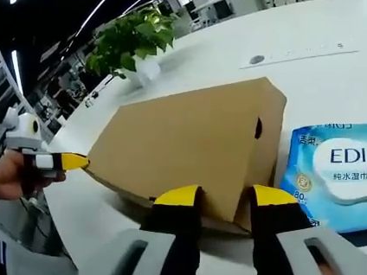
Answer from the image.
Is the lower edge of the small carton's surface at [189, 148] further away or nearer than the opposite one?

nearer

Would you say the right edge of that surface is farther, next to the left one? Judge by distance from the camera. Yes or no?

no

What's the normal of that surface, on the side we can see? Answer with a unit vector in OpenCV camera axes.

(-0.56, -0.55, -0.62)

